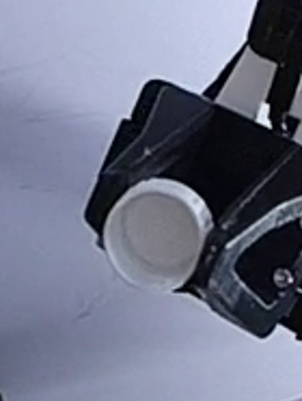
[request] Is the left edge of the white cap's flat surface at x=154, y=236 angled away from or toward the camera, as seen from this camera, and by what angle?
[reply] 17 deg away.
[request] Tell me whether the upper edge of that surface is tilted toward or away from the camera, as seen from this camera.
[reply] Toward.
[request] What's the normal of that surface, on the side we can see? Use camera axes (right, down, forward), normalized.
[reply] (-0.29, 0.21, -0.93)
